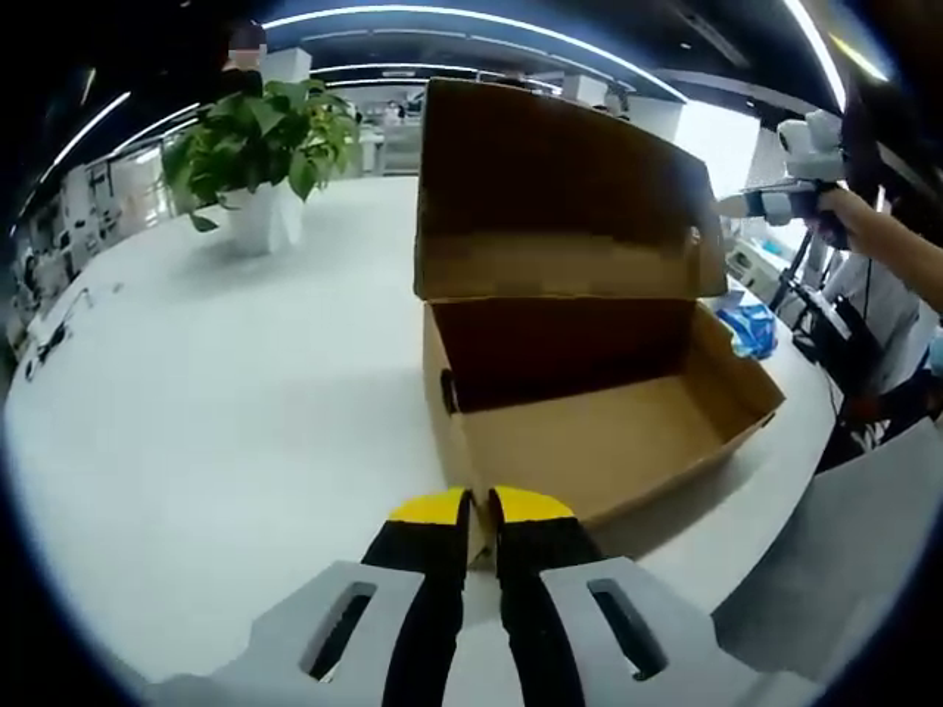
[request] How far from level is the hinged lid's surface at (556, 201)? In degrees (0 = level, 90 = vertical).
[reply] 68 degrees
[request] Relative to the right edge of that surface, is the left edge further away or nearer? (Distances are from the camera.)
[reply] nearer
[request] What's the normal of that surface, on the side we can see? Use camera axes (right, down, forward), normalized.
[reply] (0.24, 0.35, -0.90)
